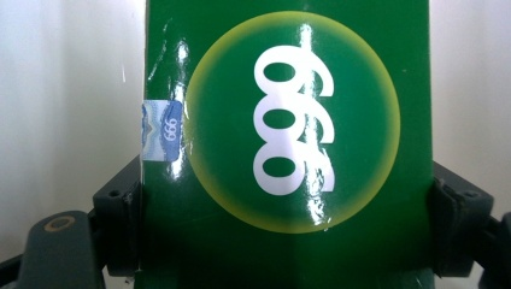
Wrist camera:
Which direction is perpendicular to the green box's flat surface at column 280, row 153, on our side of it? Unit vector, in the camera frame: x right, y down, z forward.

x=0.02, y=0.01, z=-1.00

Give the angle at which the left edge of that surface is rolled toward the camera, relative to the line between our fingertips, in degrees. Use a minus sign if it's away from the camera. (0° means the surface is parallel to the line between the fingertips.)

1

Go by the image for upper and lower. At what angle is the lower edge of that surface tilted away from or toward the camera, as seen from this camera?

2° away

